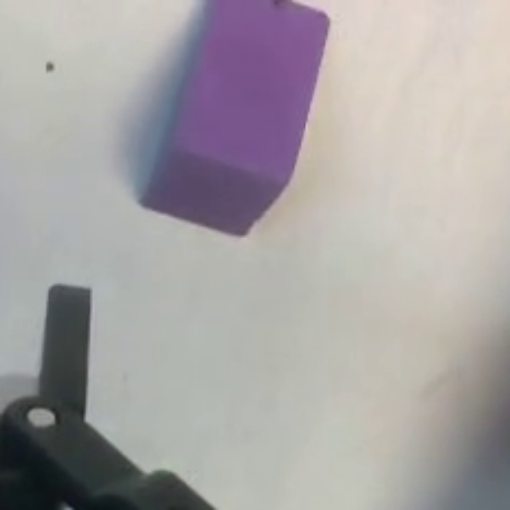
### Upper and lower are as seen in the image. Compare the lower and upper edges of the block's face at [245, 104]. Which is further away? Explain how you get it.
Normal (right, down, forward): (0.23, -0.30, -0.93)
Result: Upper

